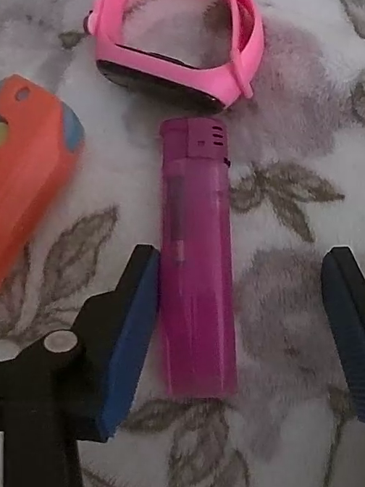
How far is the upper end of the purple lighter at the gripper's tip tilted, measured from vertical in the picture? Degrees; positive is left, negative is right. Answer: 1
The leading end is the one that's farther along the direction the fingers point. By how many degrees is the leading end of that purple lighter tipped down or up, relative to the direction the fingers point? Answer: up by 52 deg
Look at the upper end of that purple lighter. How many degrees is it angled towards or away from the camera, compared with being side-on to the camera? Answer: away by 9 deg
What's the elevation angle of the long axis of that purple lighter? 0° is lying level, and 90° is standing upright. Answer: 2 deg
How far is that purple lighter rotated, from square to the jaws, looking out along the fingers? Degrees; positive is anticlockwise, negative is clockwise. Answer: 3
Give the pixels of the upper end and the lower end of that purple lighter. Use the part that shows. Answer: <195, 117> and <202, 397>
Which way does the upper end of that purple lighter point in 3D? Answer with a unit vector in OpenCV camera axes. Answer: [-0.01, -0.98, 0.18]
